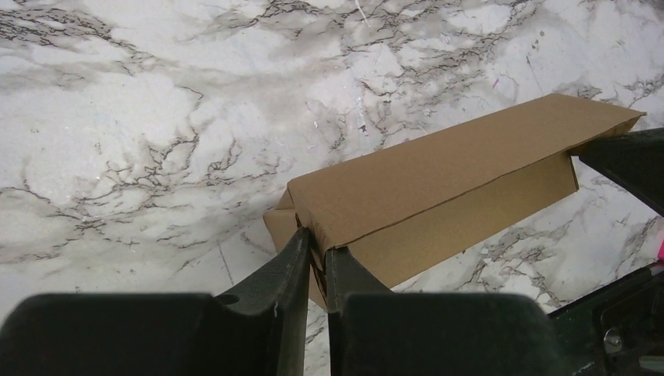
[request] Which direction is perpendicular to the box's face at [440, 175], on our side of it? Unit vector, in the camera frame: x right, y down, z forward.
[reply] x=-0.06, y=-0.81, z=-0.59
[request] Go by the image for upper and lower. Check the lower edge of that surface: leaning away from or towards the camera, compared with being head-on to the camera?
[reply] Towards the camera
